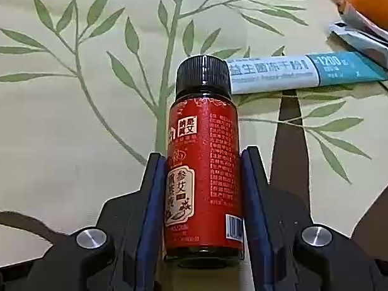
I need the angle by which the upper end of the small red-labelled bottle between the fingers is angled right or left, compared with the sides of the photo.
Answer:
0°
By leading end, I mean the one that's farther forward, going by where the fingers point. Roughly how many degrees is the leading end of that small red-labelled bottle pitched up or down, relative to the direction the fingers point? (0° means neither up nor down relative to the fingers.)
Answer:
up by 36°
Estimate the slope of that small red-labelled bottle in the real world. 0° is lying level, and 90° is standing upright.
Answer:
3°
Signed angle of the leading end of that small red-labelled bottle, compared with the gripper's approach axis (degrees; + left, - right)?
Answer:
0
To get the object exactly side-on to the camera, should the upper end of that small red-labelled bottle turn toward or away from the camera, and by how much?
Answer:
turn it toward the camera by 27°
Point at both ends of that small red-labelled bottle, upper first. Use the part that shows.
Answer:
column 203, row 55 and column 204, row 268
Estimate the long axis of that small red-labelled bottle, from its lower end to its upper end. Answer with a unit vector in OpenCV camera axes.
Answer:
[0.01, -0.89, 0.46]
